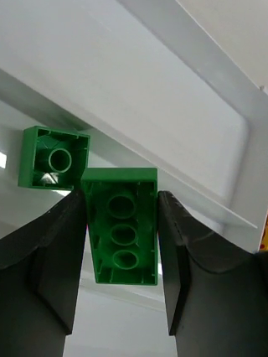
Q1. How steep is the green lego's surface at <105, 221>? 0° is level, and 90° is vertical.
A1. 46 degrees

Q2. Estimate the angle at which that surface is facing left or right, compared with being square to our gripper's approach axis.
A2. left by 3 degrees

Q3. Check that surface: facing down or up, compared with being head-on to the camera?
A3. down

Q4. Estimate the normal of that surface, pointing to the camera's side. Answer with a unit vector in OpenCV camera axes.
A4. [-0.06, 0.43, -0.90]

